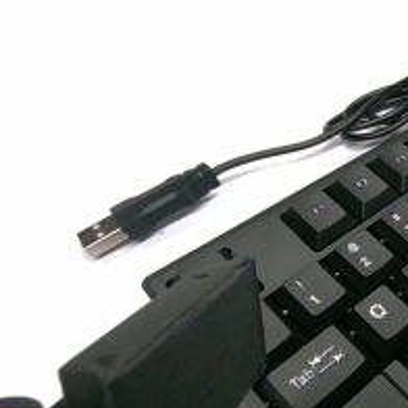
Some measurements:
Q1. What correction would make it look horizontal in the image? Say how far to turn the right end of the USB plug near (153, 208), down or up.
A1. Turn it down by 31°

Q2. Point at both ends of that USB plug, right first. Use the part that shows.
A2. (214, 171) and (85, 249)

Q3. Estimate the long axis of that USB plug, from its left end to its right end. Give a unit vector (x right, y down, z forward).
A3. (0.81, -0.58, 0.13)

